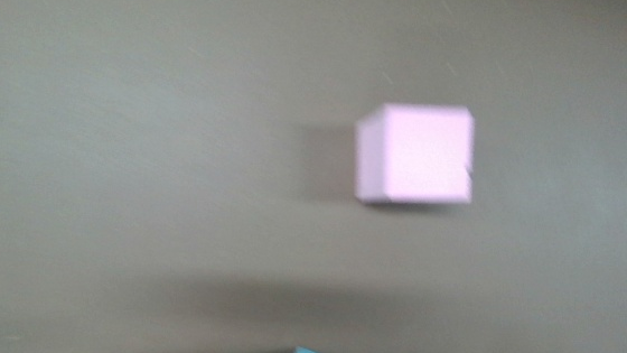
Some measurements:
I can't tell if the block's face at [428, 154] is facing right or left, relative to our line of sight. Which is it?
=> right
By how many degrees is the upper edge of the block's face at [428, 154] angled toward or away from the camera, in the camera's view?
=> 7° away
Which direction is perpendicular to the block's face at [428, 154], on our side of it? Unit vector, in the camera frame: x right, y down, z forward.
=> [0.20, -0.07, -0.98]
